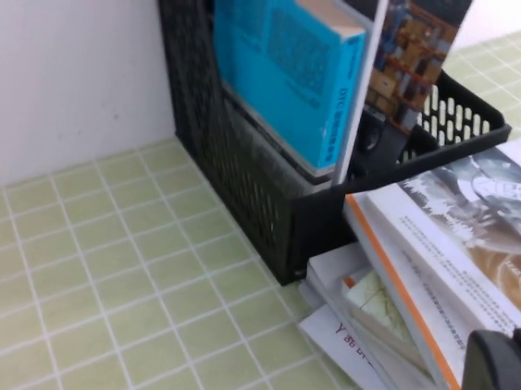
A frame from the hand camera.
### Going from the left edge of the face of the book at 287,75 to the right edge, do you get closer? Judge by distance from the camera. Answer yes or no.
yes

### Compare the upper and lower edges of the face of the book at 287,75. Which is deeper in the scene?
lower

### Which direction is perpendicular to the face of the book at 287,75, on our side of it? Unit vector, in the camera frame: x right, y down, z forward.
[-0.85, 0.28, -0.44]

